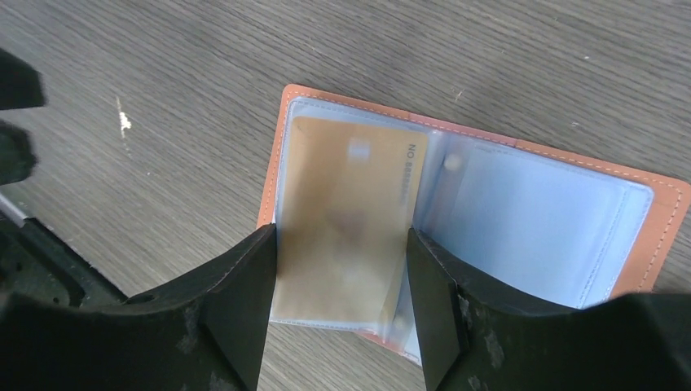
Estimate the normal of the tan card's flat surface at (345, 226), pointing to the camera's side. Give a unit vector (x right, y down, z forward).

[0.02, 0.16, -0.99]

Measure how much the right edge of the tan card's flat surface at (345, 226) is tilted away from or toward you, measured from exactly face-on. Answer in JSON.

{"direction": "away", "degrees": 1}

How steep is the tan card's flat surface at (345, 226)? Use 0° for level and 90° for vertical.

21 deg

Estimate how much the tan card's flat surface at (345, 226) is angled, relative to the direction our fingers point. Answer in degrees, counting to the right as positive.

2

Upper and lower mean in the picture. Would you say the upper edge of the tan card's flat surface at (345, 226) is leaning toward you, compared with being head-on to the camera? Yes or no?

Yes

